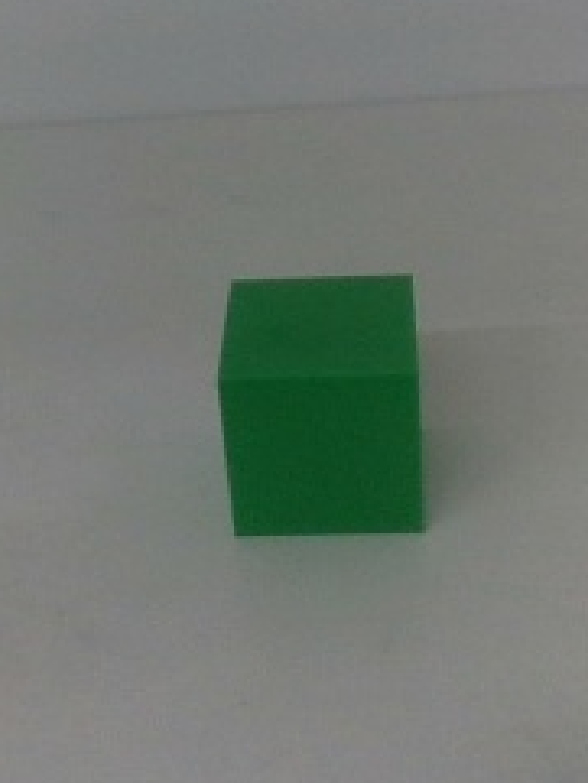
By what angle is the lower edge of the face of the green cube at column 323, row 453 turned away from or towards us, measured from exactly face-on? 39 degrees away
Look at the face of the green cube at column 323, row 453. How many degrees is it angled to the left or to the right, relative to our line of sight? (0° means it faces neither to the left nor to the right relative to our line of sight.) 1 degree right
